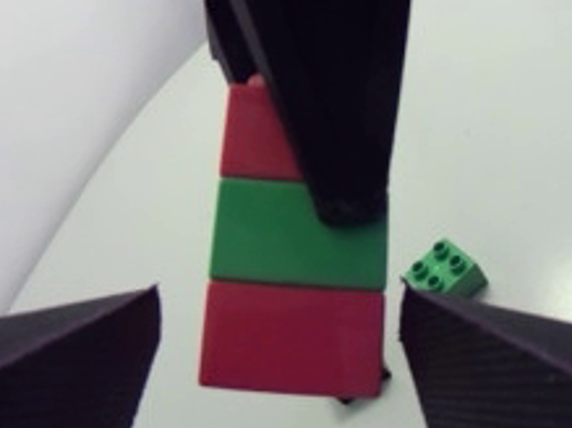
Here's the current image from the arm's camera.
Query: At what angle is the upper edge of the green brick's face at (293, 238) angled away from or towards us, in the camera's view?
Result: 9 deg away from us.
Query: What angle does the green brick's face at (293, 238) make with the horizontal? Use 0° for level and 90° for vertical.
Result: 49 deg.
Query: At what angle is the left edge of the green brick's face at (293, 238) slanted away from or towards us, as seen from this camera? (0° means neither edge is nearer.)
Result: 1 deg towards us.
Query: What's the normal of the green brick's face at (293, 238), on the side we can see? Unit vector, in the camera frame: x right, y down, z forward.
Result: x=0.01, y=-0.20, z=-0.98
